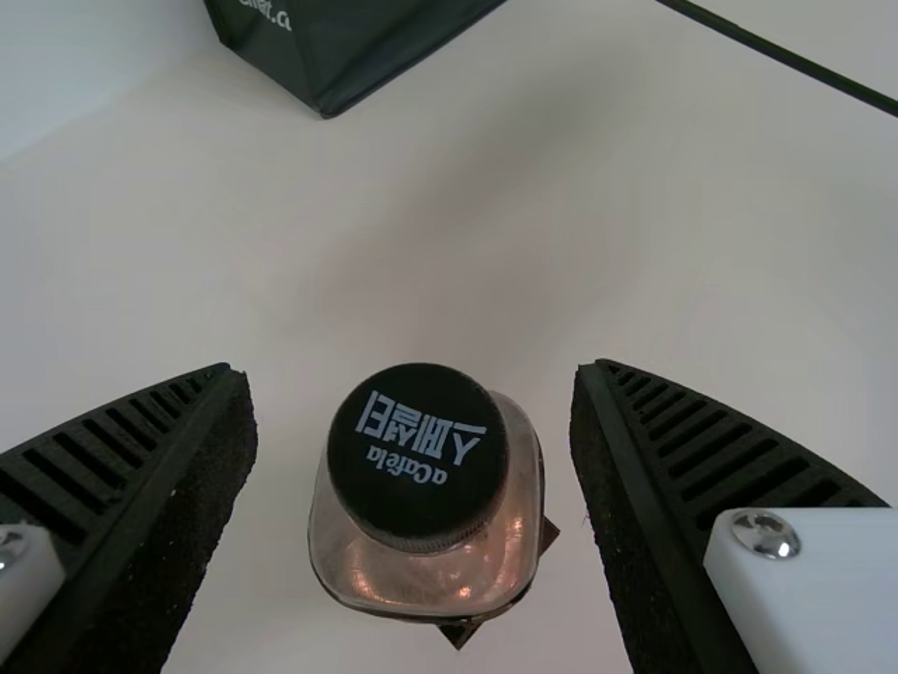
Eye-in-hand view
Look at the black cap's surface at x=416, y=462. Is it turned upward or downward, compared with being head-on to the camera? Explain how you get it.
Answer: Normal (right, down, forward): x=0.00, y=-0.41, z=-0.91
Result: Up
